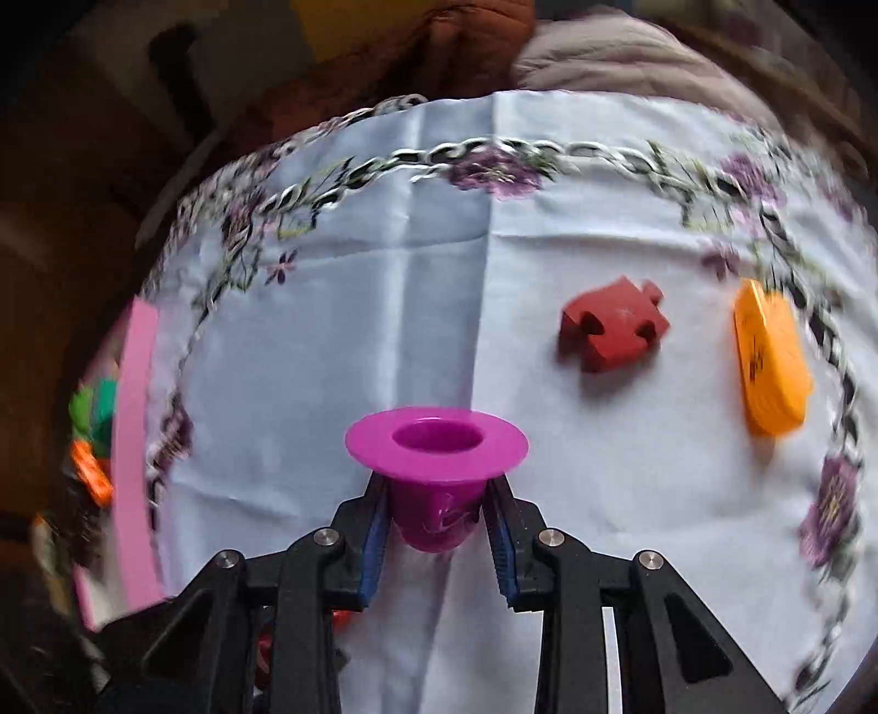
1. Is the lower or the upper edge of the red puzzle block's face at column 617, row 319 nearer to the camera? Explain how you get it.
Normal (right, down, forward): x=-0.25, y=-0.44, z=-0.86
Result: The lower edge.
